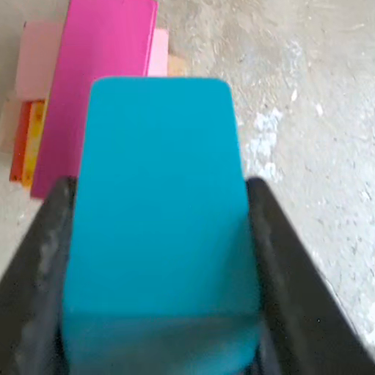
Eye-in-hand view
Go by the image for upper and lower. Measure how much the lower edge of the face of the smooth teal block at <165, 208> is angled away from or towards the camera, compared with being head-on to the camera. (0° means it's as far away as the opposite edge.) towards the camera by 29°
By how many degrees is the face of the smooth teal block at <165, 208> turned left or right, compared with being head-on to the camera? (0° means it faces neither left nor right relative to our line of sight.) right by 2°
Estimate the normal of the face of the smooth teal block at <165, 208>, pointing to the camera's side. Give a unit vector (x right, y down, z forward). x=0.06, y=-0.51, z=-0.86
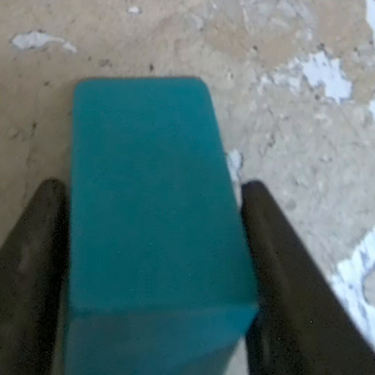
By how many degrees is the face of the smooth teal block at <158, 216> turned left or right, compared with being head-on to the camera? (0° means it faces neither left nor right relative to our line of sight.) right by 7°
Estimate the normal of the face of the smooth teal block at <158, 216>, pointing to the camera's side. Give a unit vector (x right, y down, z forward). x=0.16, y=-0.42, z=-0.90
